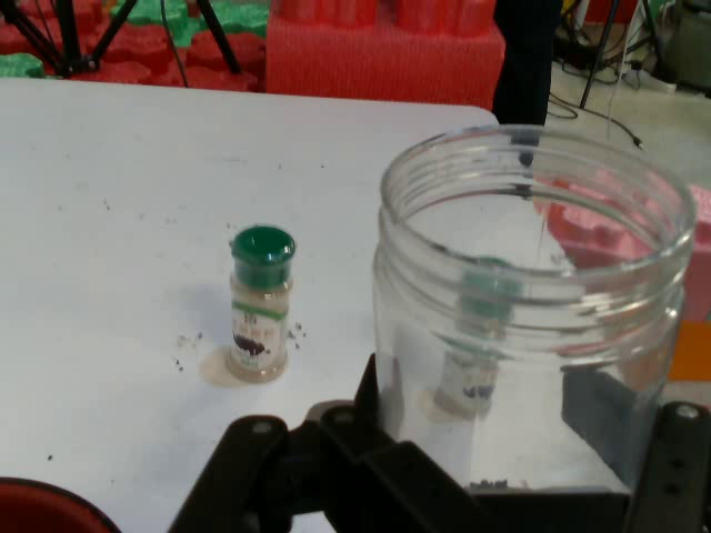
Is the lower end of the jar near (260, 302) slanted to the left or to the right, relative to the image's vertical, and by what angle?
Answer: 0°.
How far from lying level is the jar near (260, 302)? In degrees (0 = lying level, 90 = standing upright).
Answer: 87°.
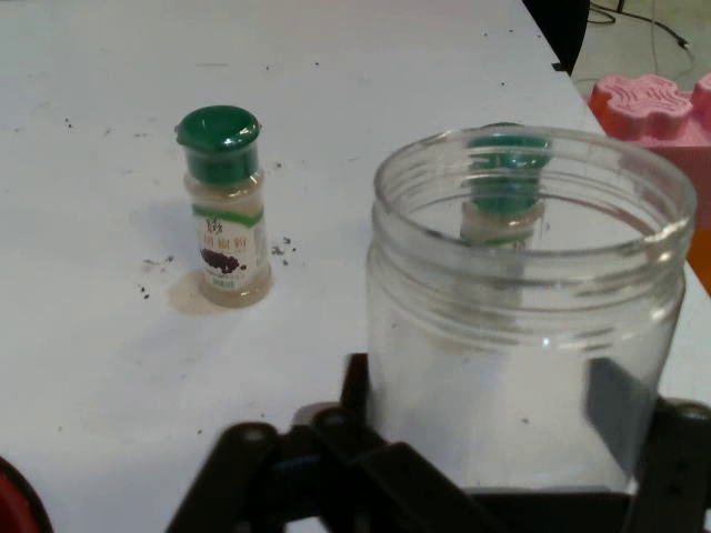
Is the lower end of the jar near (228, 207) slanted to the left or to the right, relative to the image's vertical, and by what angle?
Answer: 7° right.
